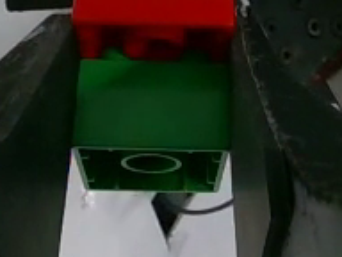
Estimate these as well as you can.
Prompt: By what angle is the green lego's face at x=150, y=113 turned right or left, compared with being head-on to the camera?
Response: Right by 1 degree.

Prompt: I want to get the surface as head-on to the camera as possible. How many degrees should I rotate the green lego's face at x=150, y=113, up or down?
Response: Turn it down by 8 degrees.

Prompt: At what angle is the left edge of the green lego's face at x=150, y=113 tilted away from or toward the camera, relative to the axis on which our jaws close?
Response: Toward by 4 degrees.

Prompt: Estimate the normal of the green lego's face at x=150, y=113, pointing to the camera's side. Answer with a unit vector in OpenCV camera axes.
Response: x=0.05, y=-0.12, z=-0.99

